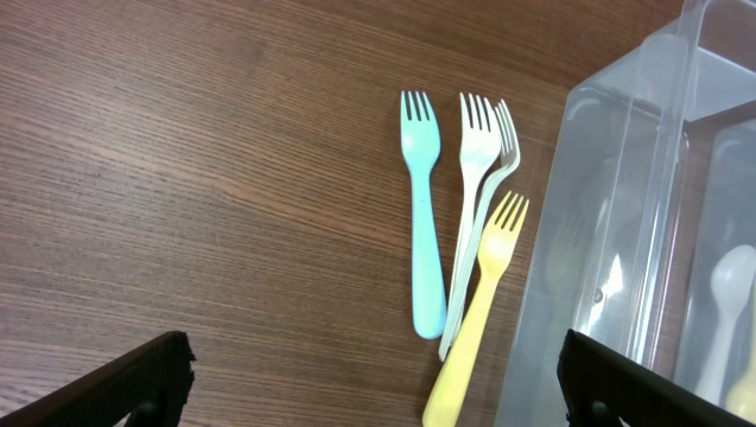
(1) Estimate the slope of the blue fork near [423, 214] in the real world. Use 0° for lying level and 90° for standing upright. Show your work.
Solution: Ends: upper [416, 90]; lower [430, 338]
Axis, lower to upper (right, down, forward): (-0.05, -1.00, 0.04)
Up: (0.22, -0.08, -0.97)
Result: 2 degrees
